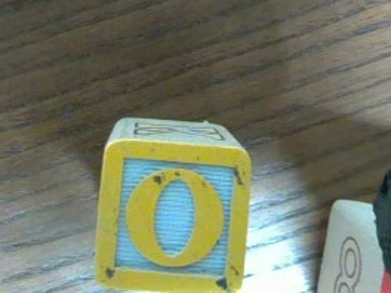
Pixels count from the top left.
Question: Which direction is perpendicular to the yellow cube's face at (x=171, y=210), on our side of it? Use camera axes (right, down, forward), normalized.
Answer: [0.10, 0.19, -0.98]

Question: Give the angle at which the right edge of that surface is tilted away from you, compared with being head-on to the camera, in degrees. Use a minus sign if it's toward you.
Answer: 3

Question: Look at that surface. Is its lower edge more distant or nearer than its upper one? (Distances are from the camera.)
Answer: more distant

